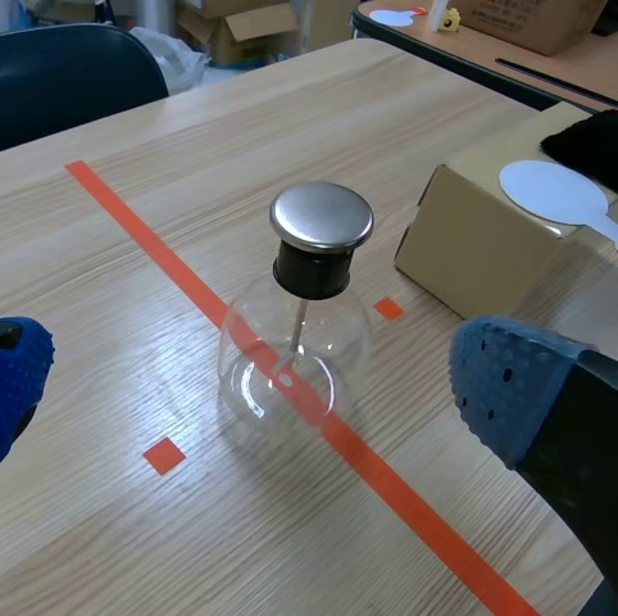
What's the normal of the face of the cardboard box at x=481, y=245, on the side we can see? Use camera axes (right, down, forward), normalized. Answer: [-0.70, 0.43, -0.57]
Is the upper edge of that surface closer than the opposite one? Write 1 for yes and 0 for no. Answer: 1
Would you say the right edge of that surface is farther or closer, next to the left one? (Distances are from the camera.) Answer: Closer
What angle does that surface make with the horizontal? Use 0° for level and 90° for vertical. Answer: 89°
